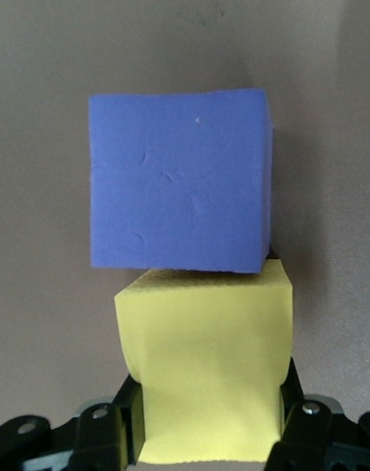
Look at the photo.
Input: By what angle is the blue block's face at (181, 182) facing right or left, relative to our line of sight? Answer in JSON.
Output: {"direction": "left", "degrees": 13}
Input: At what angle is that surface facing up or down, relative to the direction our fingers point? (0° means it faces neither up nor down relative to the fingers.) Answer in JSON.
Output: {"direction": "up", "degrees": 1}
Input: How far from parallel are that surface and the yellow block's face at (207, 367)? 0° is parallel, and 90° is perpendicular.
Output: 3°
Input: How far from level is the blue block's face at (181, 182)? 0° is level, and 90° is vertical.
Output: 2°
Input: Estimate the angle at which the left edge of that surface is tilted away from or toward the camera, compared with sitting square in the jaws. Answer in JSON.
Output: {"direction": "away", "degrees": 5}
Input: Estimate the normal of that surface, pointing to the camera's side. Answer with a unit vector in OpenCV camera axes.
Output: x=-0.22, y=0.10, z=-0.97
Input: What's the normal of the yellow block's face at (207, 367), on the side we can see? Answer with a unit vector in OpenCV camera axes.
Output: x=-0.17, y=0.08, z=-0.98
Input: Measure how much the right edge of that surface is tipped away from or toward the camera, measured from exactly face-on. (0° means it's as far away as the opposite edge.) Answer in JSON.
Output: {"direction": "toward", "degrees": 7}
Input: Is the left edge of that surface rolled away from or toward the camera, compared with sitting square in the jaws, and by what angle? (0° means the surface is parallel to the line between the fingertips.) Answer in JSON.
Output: {"direction": "away", "degrees": 2}
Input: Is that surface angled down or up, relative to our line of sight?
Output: Down
